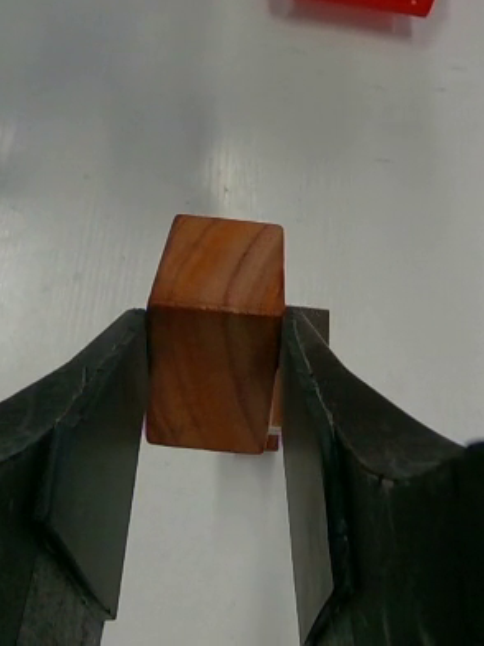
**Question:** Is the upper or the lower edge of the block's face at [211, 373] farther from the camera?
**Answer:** Lower

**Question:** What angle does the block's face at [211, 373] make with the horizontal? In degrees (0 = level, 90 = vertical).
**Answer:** 47 degrees

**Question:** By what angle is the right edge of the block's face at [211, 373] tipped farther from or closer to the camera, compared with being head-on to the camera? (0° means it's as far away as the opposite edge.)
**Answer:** Closer by 5 degrees

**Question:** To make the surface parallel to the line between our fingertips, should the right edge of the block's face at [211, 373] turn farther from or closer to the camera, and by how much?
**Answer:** Turn it farther from the camera by 1 degree

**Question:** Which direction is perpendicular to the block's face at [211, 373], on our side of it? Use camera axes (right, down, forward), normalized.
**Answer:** x=-0.03, y=0.55, z=-0.83

